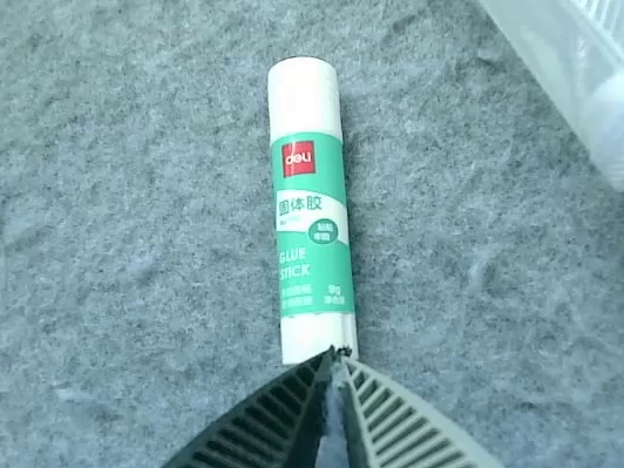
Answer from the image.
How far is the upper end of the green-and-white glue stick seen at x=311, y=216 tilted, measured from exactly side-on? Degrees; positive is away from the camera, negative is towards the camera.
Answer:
19
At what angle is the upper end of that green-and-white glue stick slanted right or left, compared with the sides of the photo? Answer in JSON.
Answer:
{"direction": "left", "degrees": 4}
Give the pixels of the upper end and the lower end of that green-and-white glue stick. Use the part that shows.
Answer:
x=300, y=58 and x=321, y=361
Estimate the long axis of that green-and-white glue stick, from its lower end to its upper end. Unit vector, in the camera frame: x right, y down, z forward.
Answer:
[-0.06, -0.96, 0.27]
